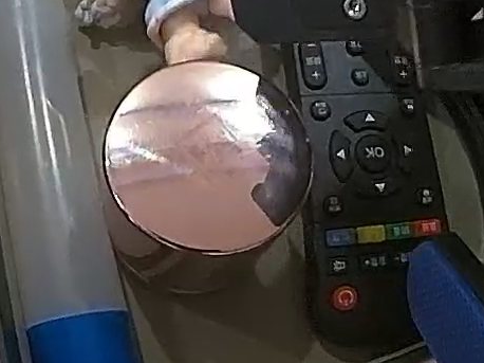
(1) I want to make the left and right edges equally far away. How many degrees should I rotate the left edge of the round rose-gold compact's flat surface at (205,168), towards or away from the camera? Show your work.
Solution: Normal (right, down, forward): x=0.17, y=-0.31, z=-0.94
Result: turn it away from the camera by 7 degrees
